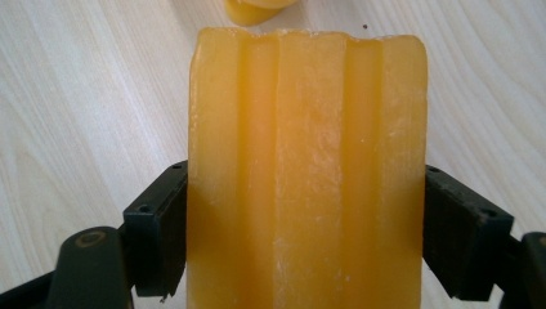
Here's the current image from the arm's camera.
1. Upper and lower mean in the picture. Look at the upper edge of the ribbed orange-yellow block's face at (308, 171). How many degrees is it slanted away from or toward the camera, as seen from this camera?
4° toward
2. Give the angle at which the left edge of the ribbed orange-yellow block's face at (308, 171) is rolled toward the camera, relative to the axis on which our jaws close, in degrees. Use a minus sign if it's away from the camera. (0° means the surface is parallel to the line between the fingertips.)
0
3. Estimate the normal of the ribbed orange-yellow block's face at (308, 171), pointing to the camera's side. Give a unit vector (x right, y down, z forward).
(0.00, 0.01, -1.00)
